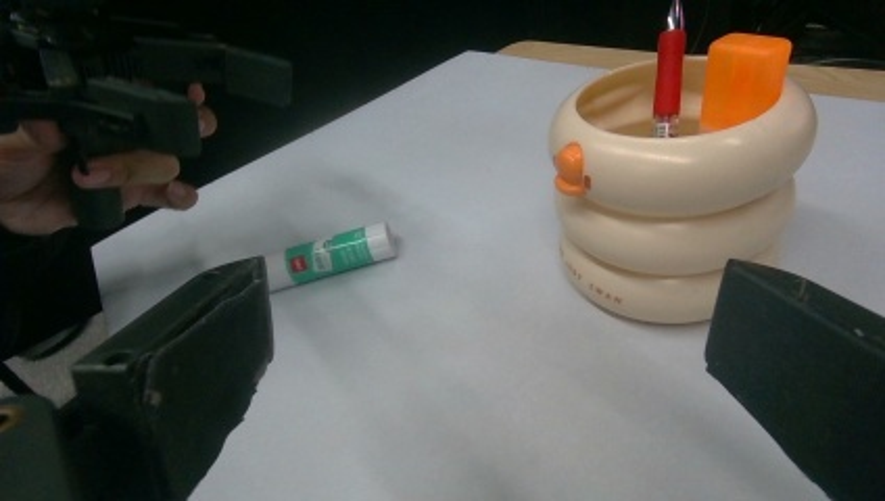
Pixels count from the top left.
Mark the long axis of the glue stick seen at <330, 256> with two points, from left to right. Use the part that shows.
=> <265, 274> and <392, 238>
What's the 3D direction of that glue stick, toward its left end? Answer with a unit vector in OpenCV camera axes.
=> (-0.96, 0.27, 0.02)
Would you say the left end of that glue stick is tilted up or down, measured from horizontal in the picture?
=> Down
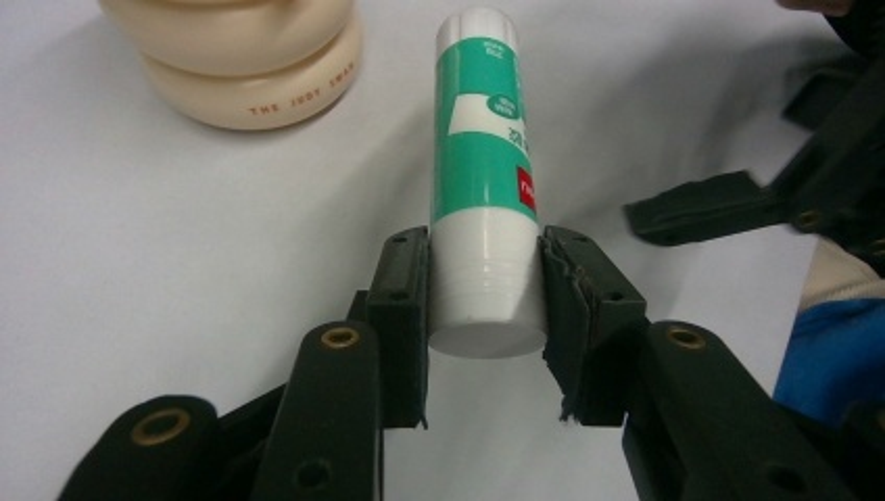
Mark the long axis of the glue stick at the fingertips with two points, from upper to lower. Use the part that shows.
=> <477, 8> and <488, 358>
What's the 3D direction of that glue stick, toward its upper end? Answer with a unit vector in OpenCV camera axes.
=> (0.01, -0.90, 0.44)
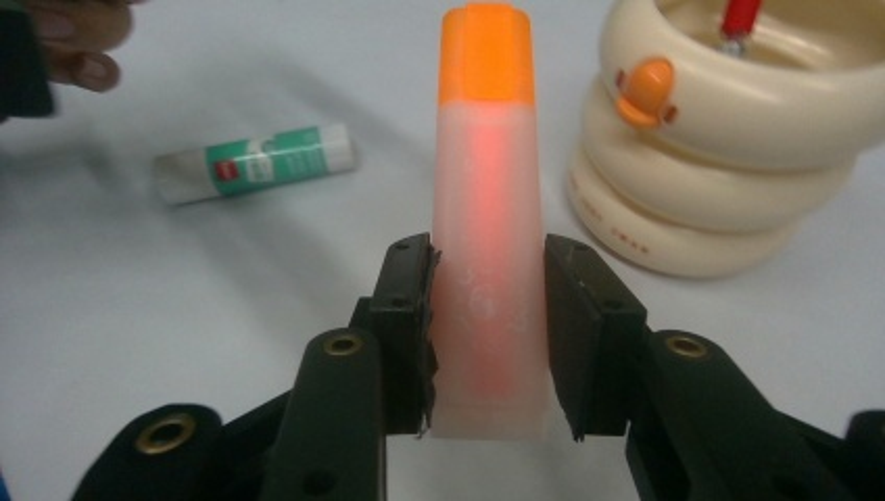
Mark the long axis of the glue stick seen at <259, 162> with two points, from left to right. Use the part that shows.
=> <156, 184> and <351, 144>
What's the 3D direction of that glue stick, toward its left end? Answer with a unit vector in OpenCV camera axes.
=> (-0.96, 0.23, -0.15)
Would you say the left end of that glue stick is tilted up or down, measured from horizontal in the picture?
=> Down
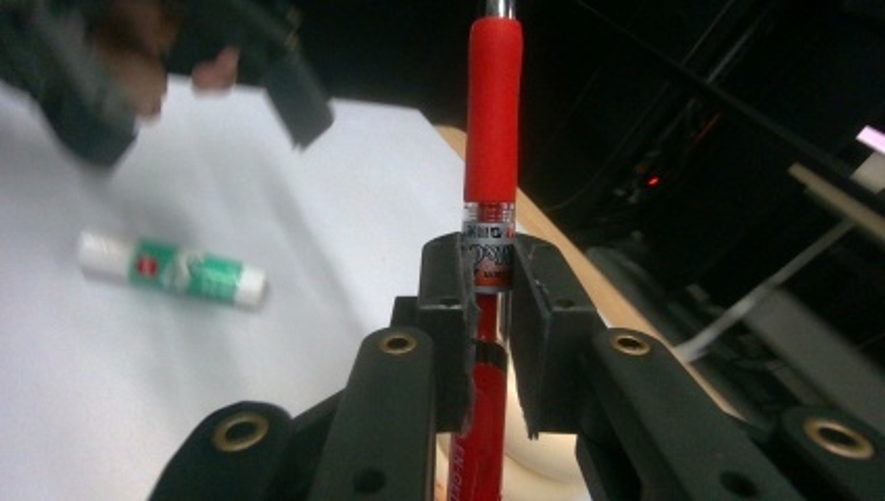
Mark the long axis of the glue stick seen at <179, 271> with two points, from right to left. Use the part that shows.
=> <265, 290> and <75, 249>
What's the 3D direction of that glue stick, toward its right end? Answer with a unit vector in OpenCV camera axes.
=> (0.91, 0.25, 0.34)
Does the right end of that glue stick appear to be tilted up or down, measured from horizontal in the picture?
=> Down
